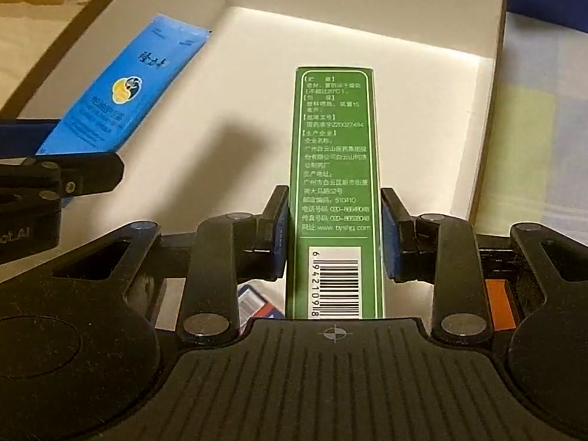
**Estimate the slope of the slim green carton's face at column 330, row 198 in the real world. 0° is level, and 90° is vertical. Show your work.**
Normal (right, down, forward): (-0.10, -0.36, -0.93)
Up: (-0.12, -0.37, -0.92)
Result: 2°

